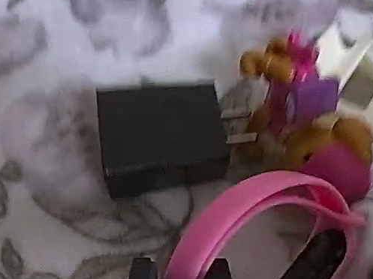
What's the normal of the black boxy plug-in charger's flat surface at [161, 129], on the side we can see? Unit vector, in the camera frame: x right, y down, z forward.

(0.09, -0.43, -0.90)

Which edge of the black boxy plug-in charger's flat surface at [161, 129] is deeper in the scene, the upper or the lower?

the upper edge

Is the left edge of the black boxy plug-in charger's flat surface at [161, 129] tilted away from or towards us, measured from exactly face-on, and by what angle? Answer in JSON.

{"direction": "towards", "degrees": 3}

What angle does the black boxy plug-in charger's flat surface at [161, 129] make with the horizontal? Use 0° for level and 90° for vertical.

6 degrees

